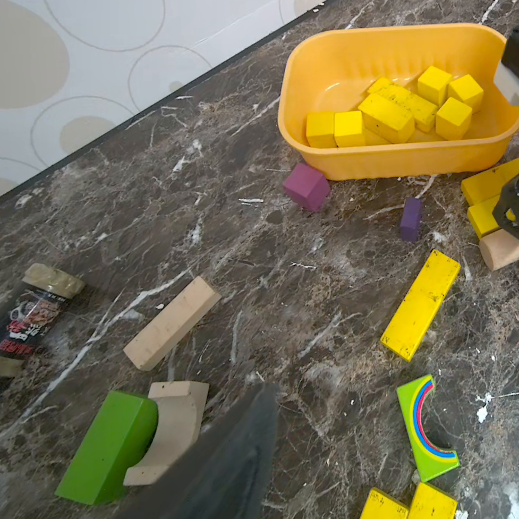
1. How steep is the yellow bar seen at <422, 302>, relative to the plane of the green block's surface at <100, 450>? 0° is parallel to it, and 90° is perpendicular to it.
0 degrees.
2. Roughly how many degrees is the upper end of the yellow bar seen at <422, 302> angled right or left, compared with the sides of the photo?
Right by 30 degrees.
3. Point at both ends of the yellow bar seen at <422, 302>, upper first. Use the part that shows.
<449, 256> and <393, 351>
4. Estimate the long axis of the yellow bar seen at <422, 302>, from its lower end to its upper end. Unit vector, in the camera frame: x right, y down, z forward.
[0.63, -0.78, 0.05]
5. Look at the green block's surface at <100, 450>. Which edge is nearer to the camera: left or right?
Right.
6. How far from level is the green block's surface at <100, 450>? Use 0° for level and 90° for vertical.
1 degree.
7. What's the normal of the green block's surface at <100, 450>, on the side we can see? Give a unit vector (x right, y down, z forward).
[-0.38, -0.36, -0.85]
